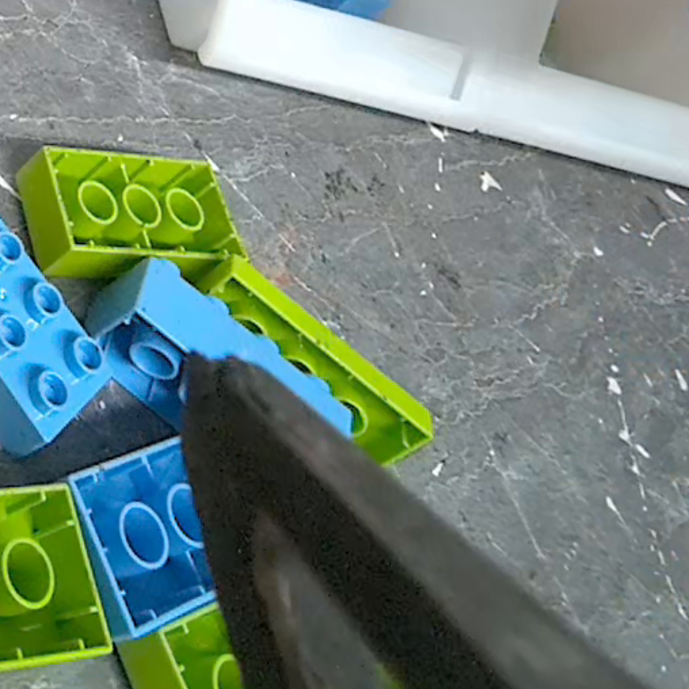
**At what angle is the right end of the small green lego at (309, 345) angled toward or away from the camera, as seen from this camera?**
19 degrees away from the camera

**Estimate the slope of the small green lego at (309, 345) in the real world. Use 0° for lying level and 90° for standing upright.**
1 degree

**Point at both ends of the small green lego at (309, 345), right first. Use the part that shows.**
(424, 447) and (210, 257)

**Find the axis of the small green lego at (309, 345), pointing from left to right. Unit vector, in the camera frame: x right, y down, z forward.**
(0.71, 0.61, 0.35)

